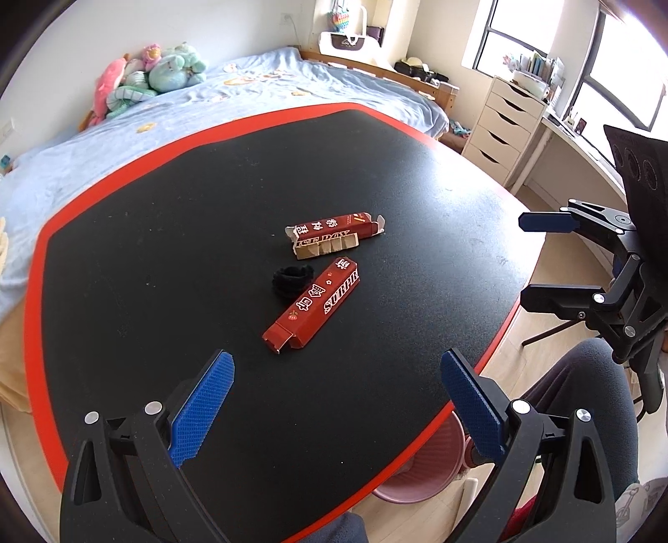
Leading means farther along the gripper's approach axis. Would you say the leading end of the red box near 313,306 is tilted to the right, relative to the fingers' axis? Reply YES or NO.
YES
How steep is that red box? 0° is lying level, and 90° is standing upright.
1°.
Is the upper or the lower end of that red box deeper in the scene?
Upper.
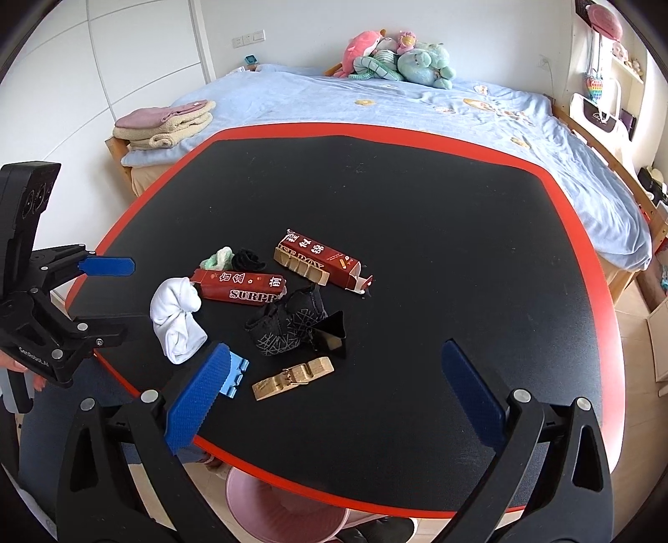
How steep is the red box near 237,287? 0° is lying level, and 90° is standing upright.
1°.
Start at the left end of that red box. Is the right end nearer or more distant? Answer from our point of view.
Nearer.
